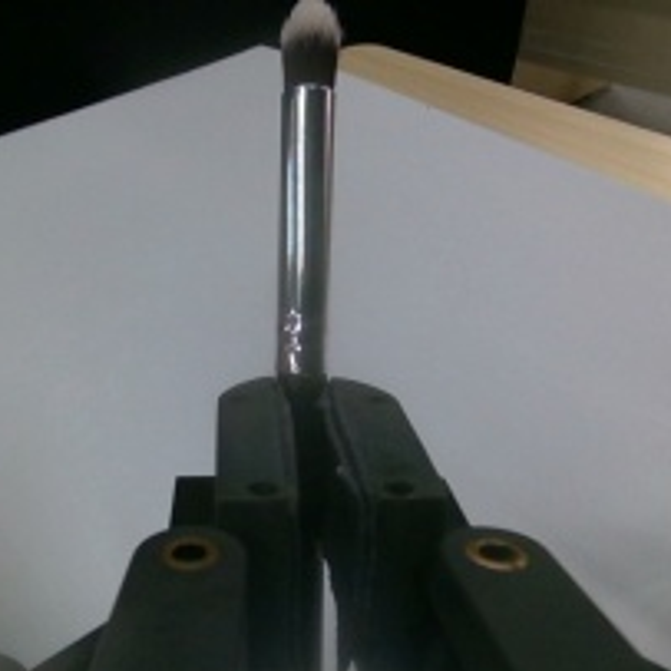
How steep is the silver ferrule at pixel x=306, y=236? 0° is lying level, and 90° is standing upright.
50°
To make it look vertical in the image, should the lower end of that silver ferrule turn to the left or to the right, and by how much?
turn it 1° to the right
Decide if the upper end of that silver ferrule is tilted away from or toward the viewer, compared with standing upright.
away from the viewer
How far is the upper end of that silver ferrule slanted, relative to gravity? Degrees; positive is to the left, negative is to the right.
-7
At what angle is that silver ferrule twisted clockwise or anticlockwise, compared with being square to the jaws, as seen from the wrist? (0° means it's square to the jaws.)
0°
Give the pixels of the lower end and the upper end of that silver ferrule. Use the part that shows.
x=303, y=375 and x=309, y=87
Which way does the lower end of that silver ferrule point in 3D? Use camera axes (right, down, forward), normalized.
[-0.02, 1.00, -0.02]
